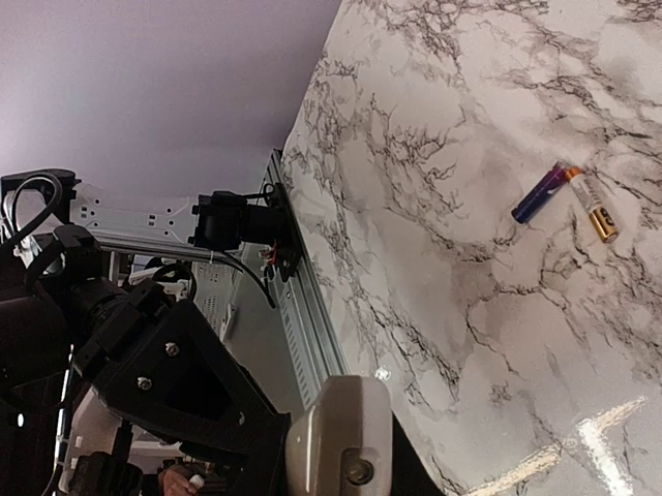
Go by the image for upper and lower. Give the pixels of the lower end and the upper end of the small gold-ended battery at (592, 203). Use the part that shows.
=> (612, 240) and (570, 168)
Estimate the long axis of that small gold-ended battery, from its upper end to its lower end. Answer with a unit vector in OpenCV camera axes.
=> [0.17, 0.85, -0.50]
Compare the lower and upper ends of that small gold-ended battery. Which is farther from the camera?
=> the upper end
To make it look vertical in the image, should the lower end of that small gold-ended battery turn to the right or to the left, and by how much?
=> turn it 30° to the left
